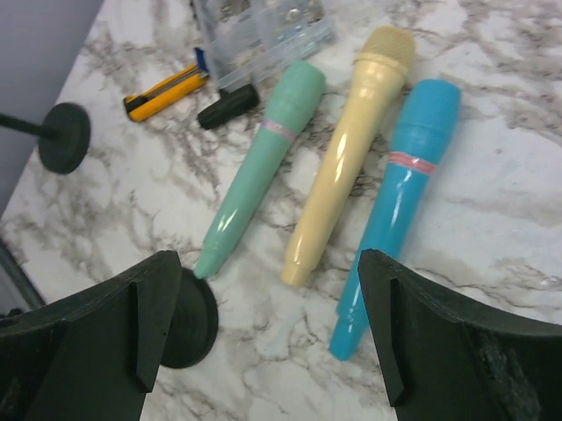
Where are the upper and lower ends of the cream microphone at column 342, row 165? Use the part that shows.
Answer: column 399, row 28 and column 291, row 284
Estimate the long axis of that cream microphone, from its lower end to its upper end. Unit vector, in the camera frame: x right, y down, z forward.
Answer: (0.37, -0.92, -0.14)
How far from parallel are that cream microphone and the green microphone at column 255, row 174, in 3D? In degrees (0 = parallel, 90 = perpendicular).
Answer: 7 deg
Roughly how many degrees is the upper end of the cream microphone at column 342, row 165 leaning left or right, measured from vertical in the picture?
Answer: 23 deg right
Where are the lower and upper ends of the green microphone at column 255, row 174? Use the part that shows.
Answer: column 201, row 278 and column 312, row 66
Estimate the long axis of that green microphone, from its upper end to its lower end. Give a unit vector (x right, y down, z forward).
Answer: (-0.47, 0.86, 0.19)
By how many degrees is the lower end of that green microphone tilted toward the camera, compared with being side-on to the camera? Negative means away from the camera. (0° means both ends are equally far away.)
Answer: -8
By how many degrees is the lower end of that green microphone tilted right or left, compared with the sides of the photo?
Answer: 28 deg left
